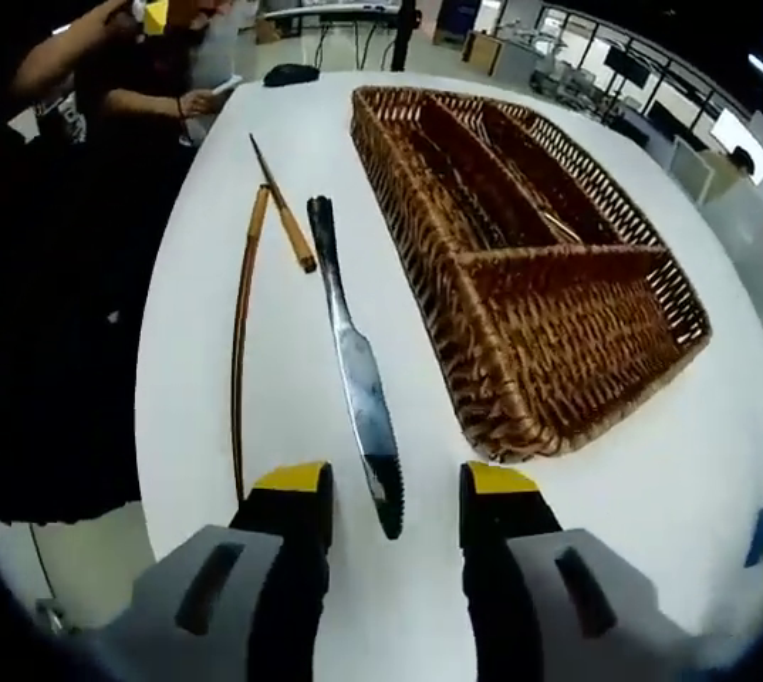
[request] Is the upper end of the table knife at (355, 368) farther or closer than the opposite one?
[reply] Farther.
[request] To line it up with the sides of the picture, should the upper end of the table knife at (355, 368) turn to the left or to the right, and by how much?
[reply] Turn it right by 14°.
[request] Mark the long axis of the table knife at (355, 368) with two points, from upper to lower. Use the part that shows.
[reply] (317, 197) and (404, 536)
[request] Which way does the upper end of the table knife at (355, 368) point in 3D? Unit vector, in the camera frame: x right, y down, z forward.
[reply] x=-0.26, y=-0.89, z=0.38
